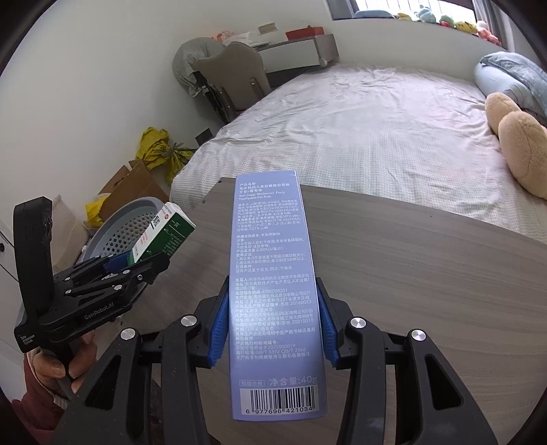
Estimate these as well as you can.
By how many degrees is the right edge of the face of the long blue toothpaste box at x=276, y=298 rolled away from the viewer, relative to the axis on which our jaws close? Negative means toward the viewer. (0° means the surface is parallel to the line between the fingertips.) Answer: -4
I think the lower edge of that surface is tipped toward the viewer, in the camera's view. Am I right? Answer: Yep
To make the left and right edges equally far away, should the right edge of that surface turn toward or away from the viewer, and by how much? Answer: Turn it away from the viewer by 4°
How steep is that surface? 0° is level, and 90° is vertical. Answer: 14°
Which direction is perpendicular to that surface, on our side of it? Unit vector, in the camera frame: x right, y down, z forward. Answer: (-0.08, -0.56, -0.83)
